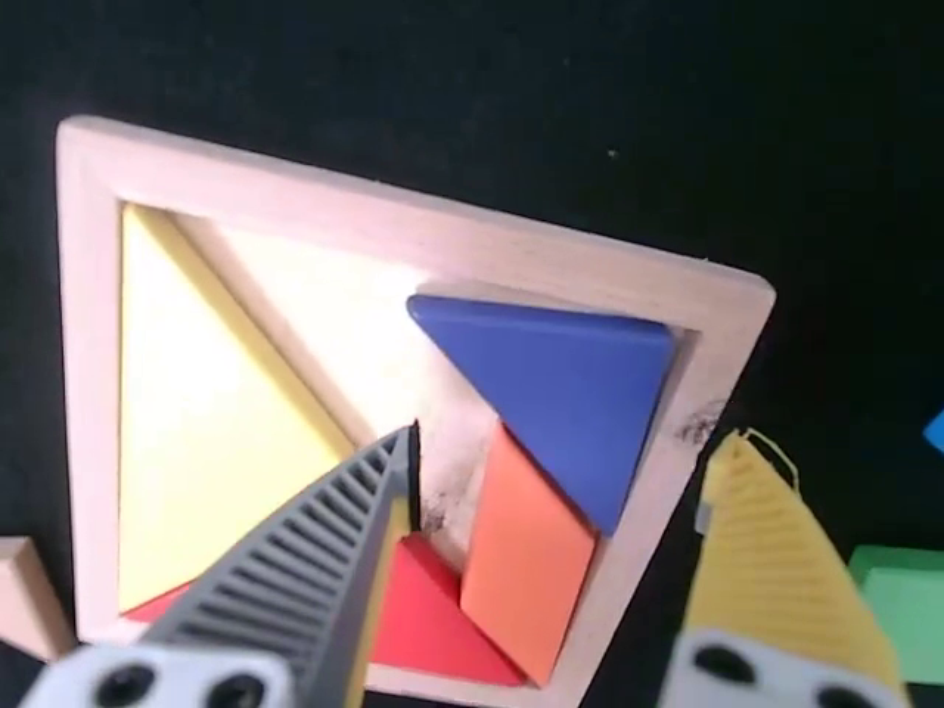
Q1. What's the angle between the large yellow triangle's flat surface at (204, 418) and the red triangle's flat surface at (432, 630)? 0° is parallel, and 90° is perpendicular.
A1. 0°.

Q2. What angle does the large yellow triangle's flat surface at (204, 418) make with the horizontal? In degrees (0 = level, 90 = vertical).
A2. 2°.

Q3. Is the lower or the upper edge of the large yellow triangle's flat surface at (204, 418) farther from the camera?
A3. The lower edge.

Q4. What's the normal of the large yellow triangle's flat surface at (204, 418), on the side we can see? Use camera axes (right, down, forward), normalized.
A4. [-0.02, 0.42, -0.91]

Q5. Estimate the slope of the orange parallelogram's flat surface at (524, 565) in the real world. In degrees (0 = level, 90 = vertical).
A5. 1°.

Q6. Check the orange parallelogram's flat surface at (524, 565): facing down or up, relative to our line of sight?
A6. Down.

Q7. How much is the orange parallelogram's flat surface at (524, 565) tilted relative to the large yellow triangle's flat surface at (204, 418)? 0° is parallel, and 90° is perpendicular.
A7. 2°.

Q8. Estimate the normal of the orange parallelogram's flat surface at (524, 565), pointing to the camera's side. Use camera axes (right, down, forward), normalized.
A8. [0.01, 0.39, -0.92]

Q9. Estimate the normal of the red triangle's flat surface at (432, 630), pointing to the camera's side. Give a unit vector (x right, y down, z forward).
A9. [-0.02, 0.42, -0.91]

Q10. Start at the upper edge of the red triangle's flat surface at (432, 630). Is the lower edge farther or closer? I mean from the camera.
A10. Farther.

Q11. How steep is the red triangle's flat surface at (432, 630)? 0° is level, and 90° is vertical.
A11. 2°.

